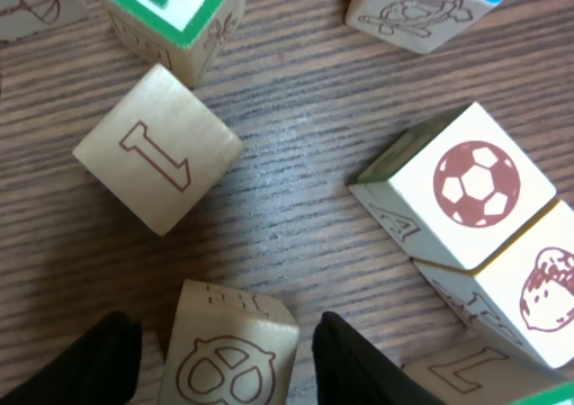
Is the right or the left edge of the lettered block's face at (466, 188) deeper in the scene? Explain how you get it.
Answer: Normal (right, down, forward): [0.19, 0.00, -0.98]
Result: the right edge
